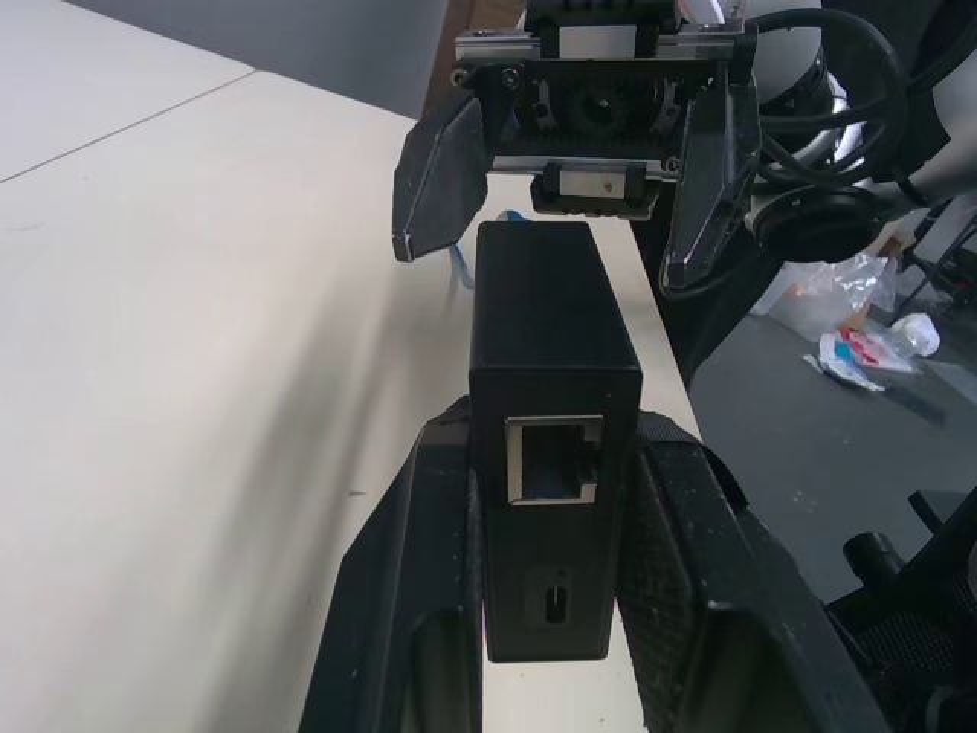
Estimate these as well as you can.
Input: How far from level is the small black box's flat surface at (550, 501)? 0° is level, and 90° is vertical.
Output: 78°.
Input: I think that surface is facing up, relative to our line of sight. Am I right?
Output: Nope.
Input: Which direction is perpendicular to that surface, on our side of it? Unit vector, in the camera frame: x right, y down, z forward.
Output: x=0.01, y=0.41, z=-0.91
